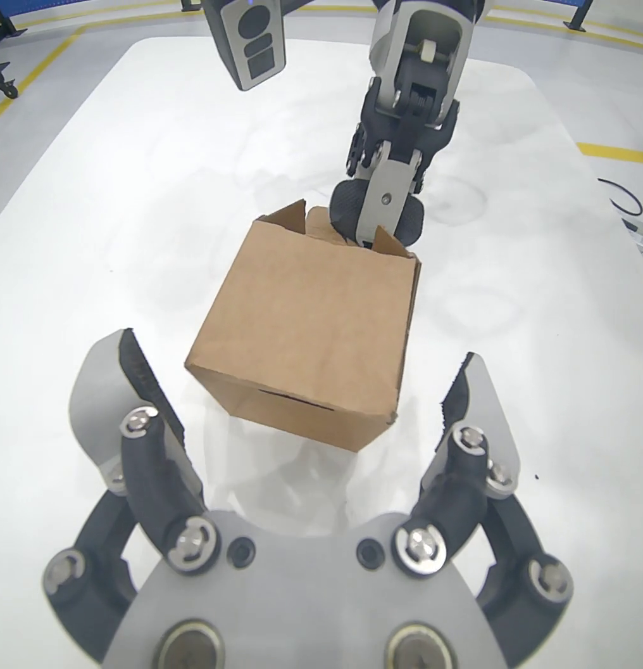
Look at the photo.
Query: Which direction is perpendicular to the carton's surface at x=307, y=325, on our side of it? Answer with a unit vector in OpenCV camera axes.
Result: [0.06, -0.46, -0.88]
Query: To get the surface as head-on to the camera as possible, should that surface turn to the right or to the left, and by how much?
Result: Turn it 1 deg left.
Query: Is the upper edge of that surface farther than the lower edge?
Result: Yep.
